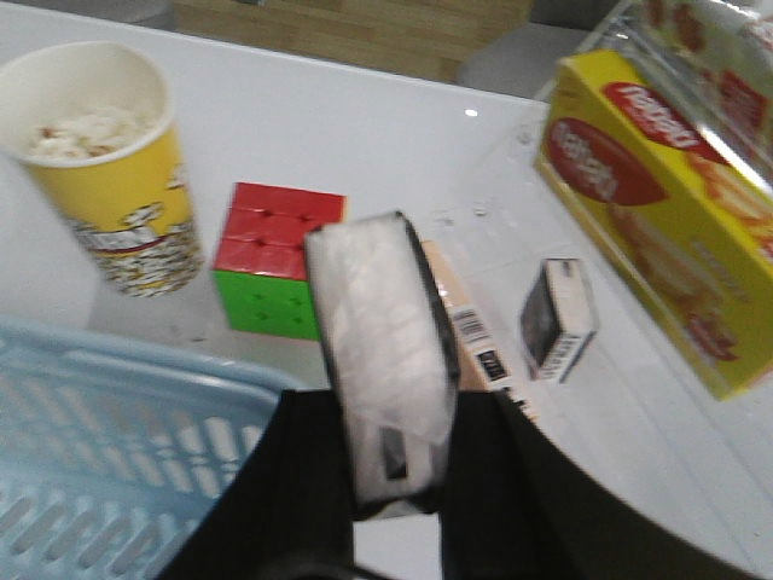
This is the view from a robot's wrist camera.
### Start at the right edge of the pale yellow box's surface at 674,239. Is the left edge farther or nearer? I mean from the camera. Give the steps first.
Normal (right, down, forward): [-0.91, 0.32, -0.27]
Result: Farther.

